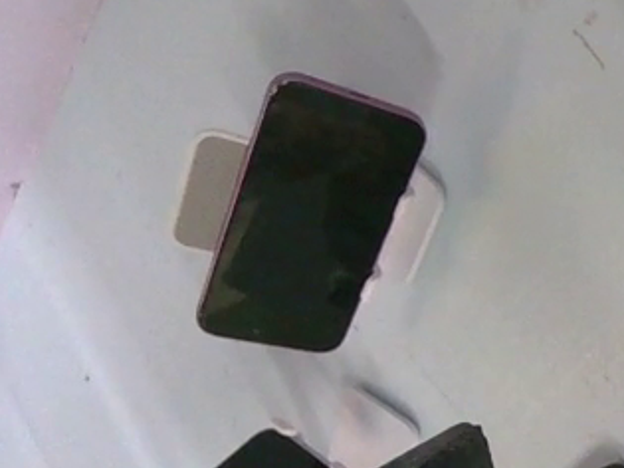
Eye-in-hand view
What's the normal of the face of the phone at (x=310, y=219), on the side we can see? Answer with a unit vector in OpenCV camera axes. x=0.04, y=0.53, z=-0.85
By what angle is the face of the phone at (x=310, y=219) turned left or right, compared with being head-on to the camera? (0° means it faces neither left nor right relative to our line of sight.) Right by 2 degrees
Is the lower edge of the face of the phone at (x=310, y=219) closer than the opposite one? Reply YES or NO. NO
